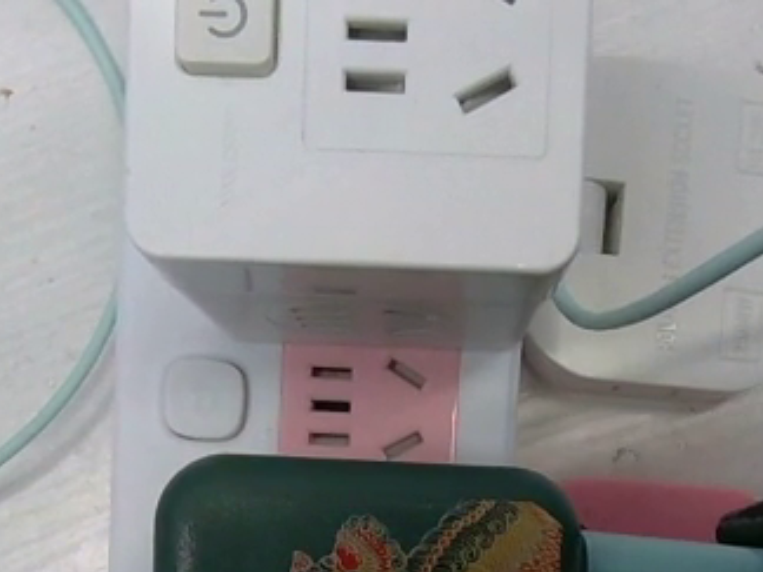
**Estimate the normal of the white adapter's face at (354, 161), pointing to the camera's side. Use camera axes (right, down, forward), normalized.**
[-0.02, -0.17, -0.99]

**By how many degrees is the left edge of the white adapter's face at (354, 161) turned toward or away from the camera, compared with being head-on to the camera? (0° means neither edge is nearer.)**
3 degrees away

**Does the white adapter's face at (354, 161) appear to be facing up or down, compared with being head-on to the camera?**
Up

